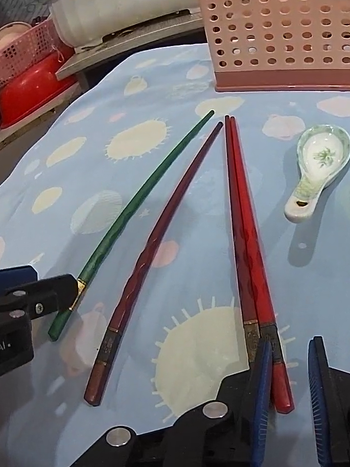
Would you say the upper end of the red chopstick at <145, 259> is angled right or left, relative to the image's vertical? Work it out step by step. Ends: upper <221, 122>; lower <91, 405>
Result: Right.
